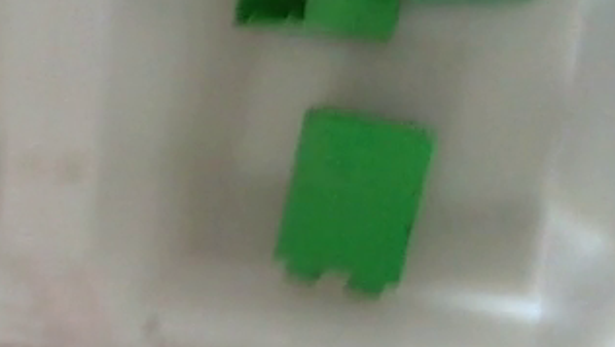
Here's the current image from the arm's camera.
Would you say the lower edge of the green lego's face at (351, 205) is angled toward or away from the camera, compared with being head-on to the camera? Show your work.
Normal (right, down, forward): x=-0.13, y=0.10, z=-0.99
Result: away
